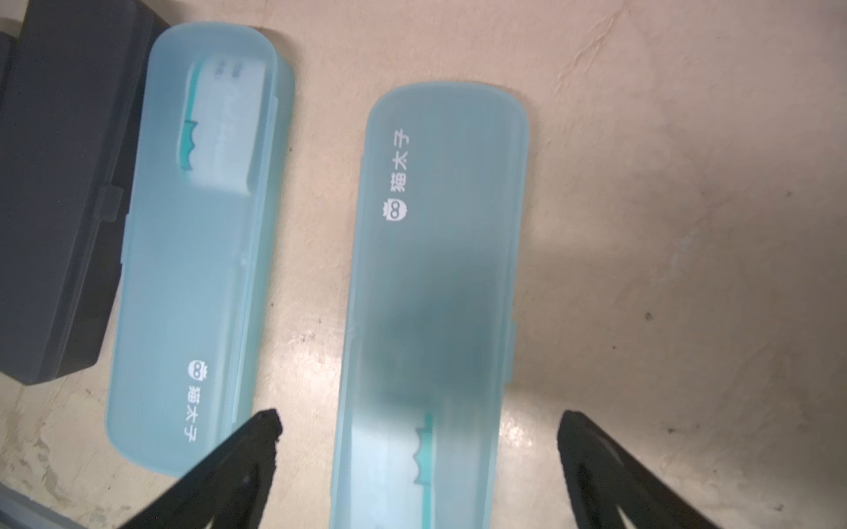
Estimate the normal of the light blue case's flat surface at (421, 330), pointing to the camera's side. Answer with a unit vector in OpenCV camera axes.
(-0.10, 0.00, -0.99)
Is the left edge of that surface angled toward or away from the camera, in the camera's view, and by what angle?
Away from the camera by 7°
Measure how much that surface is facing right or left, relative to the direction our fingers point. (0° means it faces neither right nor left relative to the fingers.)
Left by 7°
